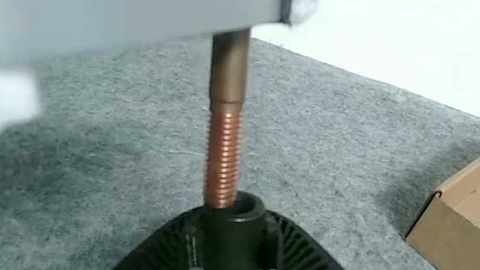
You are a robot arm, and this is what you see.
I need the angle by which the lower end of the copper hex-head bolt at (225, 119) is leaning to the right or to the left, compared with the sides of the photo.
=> Left by 4 degrees
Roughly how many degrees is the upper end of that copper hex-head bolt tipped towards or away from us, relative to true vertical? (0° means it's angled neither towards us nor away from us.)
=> Away by 19 degrees
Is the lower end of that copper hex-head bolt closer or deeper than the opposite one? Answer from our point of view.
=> Deeper
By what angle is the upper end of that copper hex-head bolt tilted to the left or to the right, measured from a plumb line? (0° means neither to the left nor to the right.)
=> Left by 3 degrees
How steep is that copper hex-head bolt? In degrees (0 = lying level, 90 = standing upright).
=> 71 degrees
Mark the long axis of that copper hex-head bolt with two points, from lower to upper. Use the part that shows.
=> (219, 208) and (231, 27)
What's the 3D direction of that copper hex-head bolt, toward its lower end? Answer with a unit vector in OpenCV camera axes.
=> (-0.08, 0.94, 0.33)
